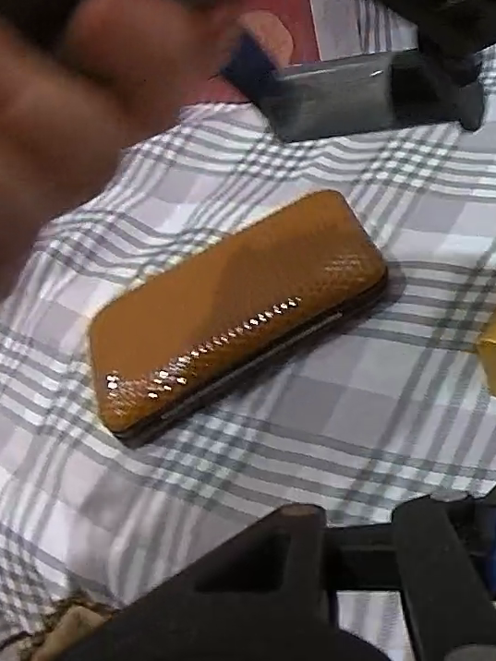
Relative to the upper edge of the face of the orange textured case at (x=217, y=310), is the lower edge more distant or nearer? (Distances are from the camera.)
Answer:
Nearer.
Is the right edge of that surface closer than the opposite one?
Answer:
Yep.
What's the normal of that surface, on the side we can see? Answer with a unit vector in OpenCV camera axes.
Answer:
(-0.38, -0.61, -0.69)
